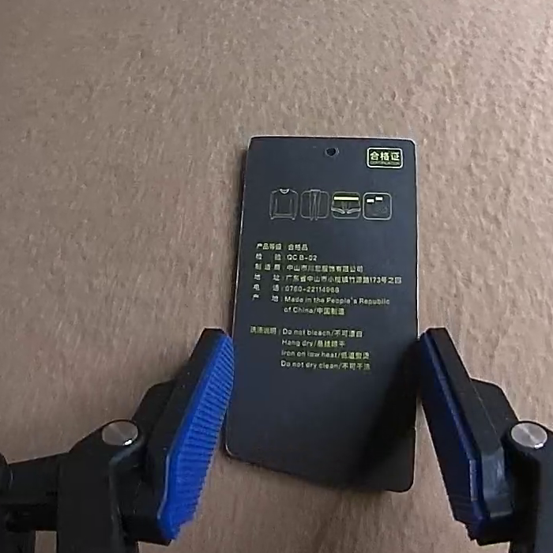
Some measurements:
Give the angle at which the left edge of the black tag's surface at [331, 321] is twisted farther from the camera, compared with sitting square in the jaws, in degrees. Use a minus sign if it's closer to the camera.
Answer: 6
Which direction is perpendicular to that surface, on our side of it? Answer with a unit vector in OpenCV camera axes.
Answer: x=-0.18, y=-0.21, z=-0.96
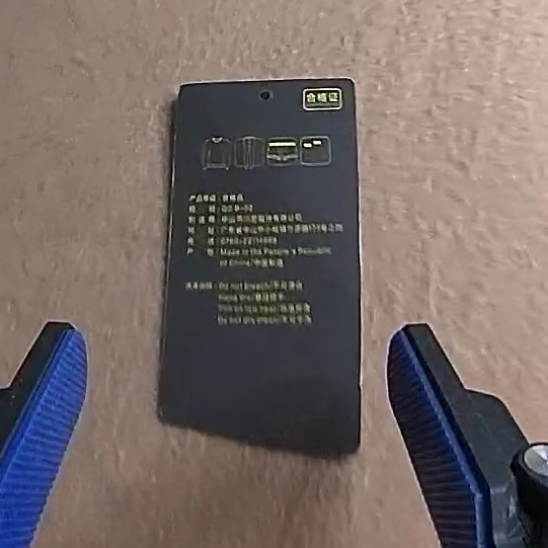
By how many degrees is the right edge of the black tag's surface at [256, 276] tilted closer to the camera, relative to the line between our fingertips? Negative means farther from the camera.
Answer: 12
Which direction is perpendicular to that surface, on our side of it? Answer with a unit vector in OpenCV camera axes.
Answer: x=-0.14, y=-0.19, z=-0.97
